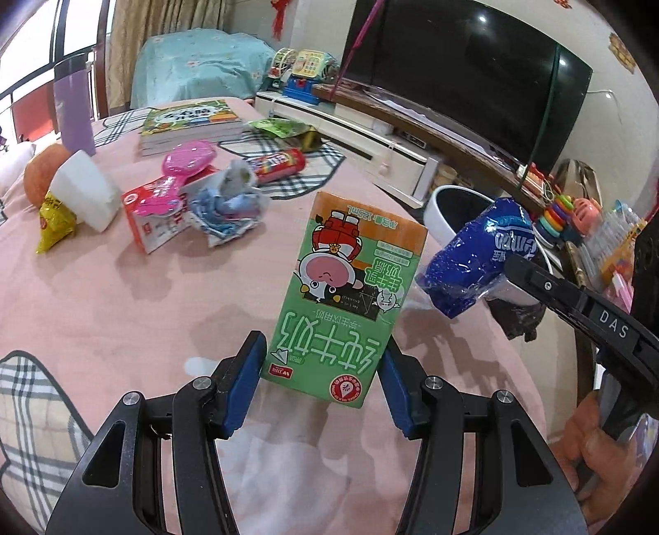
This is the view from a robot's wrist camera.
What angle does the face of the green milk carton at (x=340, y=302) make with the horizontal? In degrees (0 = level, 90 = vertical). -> 46°.
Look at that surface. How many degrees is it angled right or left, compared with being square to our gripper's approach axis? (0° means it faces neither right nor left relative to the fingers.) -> 7° left.
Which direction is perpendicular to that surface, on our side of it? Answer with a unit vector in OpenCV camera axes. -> (-0.06, 0.03, -1.00)
